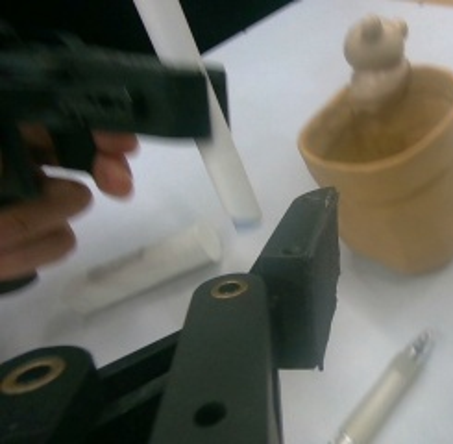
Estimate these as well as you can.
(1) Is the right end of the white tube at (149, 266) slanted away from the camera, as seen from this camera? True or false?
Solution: false
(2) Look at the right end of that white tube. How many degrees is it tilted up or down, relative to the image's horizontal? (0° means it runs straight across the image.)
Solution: 24 deg up
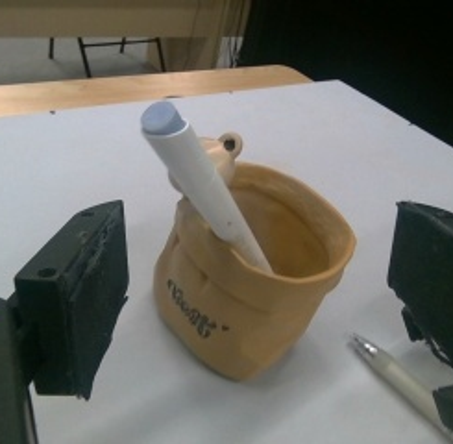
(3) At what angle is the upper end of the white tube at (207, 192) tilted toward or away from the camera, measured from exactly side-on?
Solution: 53 deg toward
